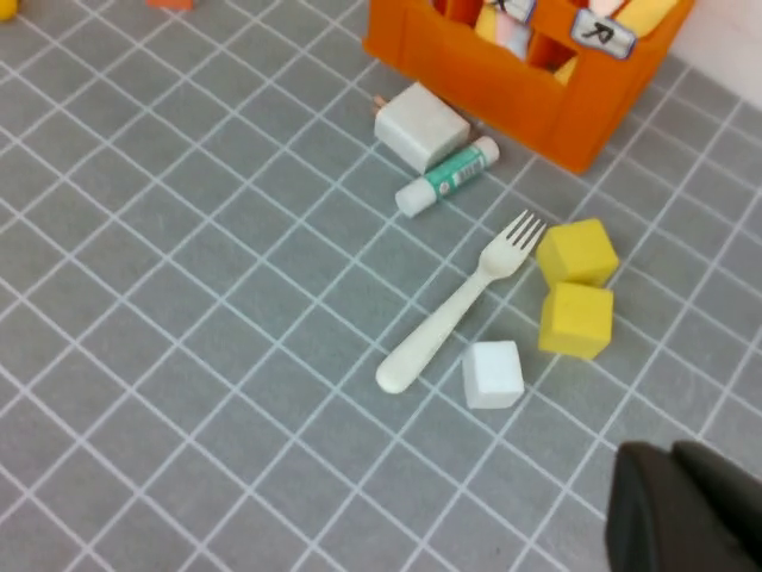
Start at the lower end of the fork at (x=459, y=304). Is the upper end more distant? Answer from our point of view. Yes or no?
Yes
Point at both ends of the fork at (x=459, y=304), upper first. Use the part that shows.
(x=537, y=217) and (x=382, y=389)
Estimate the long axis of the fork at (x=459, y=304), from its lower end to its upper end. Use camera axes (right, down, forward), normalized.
[0.64, -0.65, 0.42]
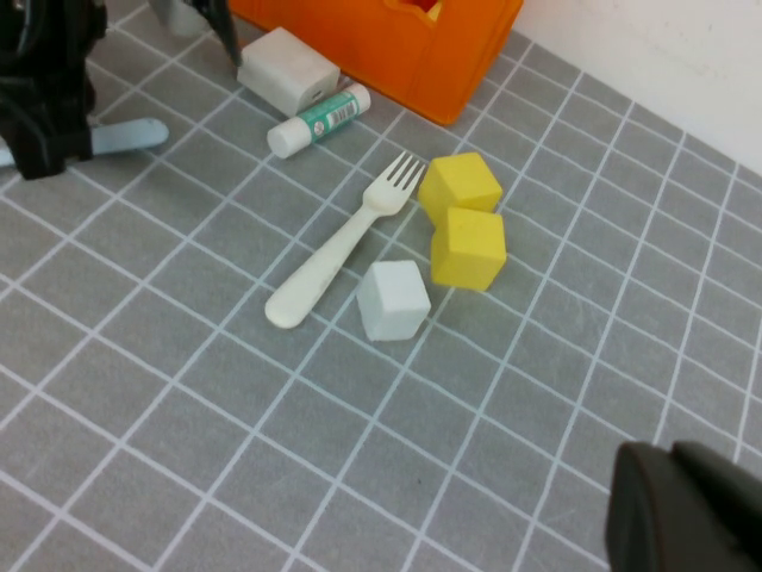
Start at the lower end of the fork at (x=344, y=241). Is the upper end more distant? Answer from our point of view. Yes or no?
Yes
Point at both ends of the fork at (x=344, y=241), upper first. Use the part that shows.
(x=417, y=159) and (x=272, y=322)
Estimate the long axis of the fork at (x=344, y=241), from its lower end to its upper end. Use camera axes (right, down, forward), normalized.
[0.47, -0.61, 0.64]
